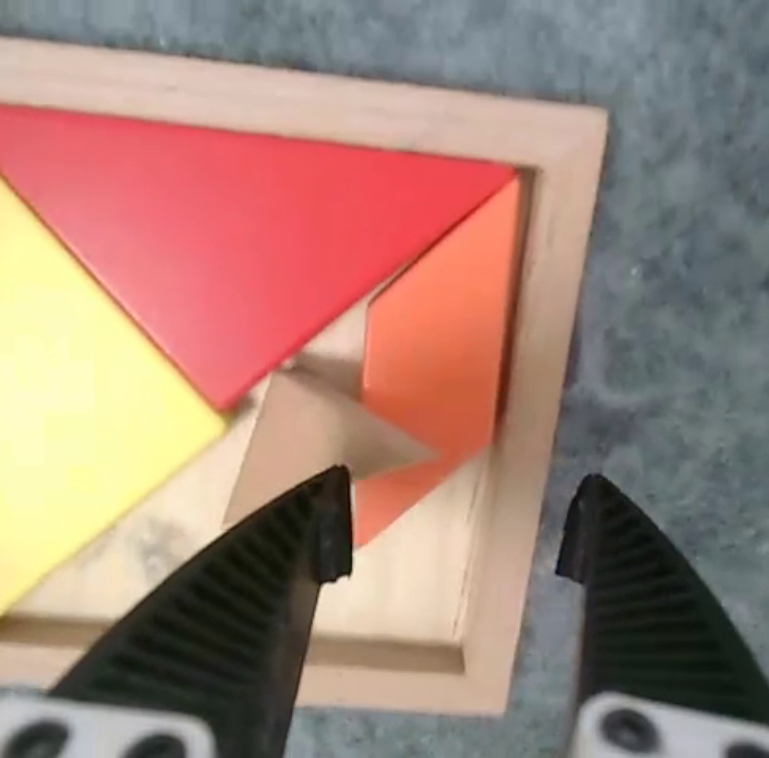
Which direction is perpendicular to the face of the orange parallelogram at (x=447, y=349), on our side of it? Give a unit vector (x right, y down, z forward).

(0.00, 0.26, -0.97)

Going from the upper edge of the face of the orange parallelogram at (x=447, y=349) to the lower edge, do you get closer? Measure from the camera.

No

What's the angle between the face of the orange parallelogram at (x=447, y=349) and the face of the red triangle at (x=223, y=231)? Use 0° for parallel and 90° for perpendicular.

2°

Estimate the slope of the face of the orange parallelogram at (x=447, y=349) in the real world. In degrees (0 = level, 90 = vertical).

4°

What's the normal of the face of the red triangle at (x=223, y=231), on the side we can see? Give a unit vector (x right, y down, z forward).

(0.01, 0.23, -0.97)

